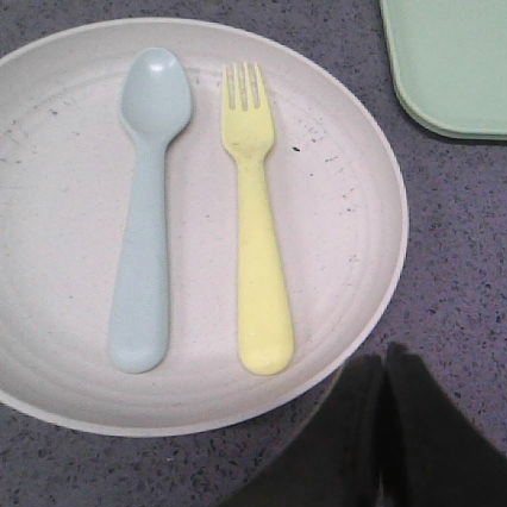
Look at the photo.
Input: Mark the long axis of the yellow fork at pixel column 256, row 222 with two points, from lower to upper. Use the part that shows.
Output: column 269, row 374 and column 241, row 63
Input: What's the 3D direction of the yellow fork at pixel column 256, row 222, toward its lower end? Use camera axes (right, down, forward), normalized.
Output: [0.07, 0.87, -0.49]
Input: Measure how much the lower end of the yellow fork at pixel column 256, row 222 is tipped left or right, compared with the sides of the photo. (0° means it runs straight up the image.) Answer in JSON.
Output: {"direction": "right", "degrees": 5}
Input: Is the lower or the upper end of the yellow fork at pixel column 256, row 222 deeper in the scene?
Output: Upper.
